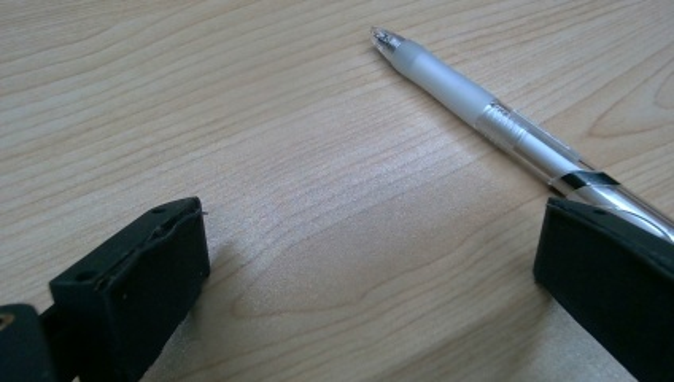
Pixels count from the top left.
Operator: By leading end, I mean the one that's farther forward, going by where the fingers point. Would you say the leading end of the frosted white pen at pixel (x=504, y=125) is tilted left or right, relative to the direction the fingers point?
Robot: Left
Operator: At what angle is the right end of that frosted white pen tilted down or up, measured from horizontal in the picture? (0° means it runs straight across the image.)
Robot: 35 degrees down
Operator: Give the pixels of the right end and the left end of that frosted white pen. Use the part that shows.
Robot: (x=672, y=243) and (x=371, y=32)
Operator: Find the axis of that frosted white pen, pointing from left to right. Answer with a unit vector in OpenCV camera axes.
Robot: x=0.68, y=0.65, z=-0.33
